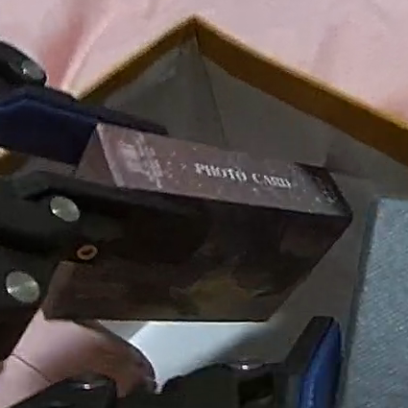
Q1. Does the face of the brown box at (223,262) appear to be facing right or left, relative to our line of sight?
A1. right

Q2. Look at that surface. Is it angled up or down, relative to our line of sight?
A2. down

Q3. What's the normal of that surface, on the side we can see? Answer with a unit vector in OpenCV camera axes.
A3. (0.44, 0.65, -0.62)

